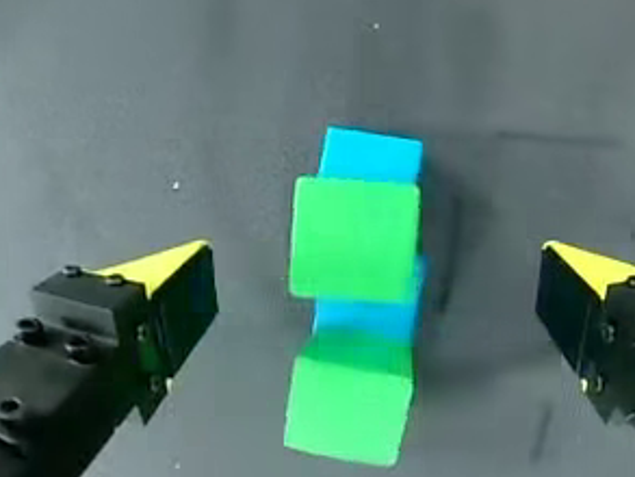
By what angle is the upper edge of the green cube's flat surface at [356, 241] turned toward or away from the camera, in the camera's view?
7° toward
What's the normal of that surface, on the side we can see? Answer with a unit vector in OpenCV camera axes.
x=-0.20, y=0.11, z=-0.97
